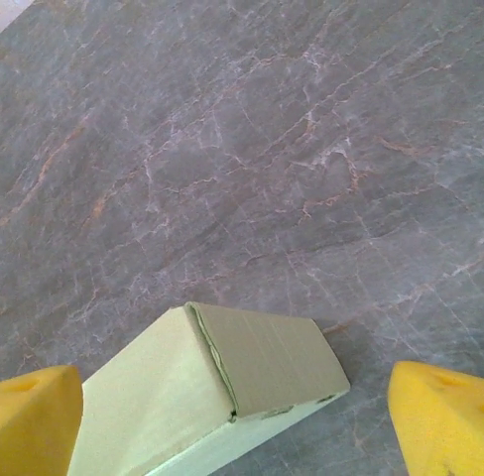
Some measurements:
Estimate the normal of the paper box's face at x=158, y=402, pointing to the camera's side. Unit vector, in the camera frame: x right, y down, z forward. x=-0.55, y=-0.25, z=-0.80
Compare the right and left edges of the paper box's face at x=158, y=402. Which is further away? the left edge
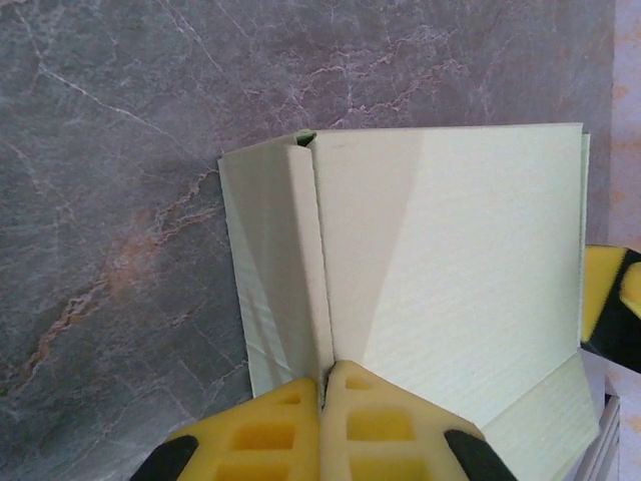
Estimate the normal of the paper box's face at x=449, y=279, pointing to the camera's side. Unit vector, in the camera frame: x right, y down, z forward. x=0.61, y=0.08, z=-0.79
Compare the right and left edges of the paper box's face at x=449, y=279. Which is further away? the right edge
